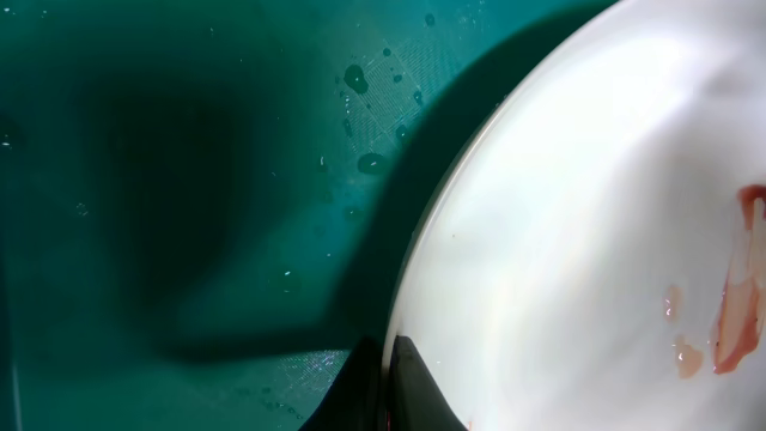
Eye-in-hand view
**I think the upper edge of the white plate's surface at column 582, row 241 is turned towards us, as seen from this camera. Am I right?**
yep

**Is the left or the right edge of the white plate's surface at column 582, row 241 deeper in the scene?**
right

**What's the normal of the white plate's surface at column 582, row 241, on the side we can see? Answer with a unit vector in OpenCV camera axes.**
x=0.26, y=0.24, z=-0.94

